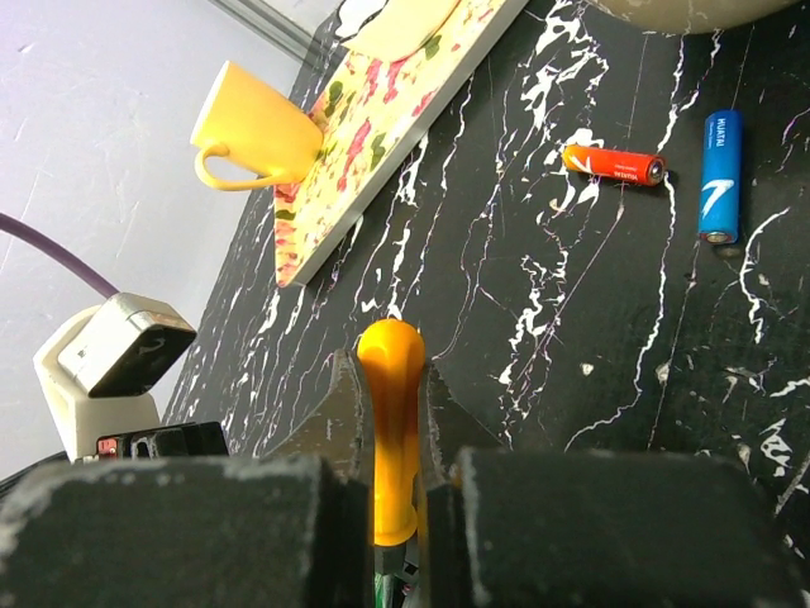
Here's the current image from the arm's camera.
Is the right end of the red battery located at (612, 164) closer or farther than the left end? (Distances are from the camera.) closer
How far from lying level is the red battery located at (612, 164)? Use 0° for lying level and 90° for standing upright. 1 deg
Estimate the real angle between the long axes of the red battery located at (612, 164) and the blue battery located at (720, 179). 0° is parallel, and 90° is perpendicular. 63 deg
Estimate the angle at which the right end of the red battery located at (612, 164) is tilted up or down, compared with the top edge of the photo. down by 10 deg
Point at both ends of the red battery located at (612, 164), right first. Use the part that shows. (665, 173) and (562, 155)
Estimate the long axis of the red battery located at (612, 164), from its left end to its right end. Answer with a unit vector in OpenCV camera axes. [0.45, 0.36, -0.82]
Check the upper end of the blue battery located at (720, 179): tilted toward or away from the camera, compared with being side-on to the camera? away
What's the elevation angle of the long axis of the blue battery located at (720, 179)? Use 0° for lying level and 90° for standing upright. 0 deg
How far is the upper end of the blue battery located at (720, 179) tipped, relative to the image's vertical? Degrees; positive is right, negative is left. 4
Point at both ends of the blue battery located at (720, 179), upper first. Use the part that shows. (725, 111) and (716, 243)
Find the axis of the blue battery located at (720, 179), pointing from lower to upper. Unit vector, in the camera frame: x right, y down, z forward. [0.23, -0.94, 0.26]
